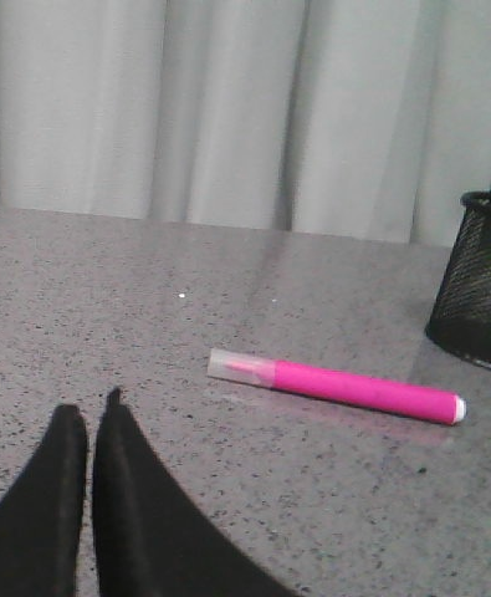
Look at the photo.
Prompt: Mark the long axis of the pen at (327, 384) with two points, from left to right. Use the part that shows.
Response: (209, 360) and (465, 412)

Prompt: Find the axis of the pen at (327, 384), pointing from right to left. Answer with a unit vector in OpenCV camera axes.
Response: [-0.98, -0.18, -0.06]

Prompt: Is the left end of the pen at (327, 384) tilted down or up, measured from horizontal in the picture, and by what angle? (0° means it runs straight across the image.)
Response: 11° up

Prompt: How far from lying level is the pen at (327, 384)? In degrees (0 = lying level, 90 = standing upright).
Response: 0°

